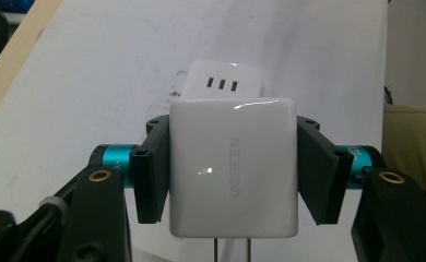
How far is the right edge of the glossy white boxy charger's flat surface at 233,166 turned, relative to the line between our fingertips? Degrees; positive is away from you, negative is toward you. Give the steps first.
Normal (right, down, forward): (-0.01, -0.08, -1.00)
Line between the fingertips: (1.00, 0.00, 0.02)
Result: -2

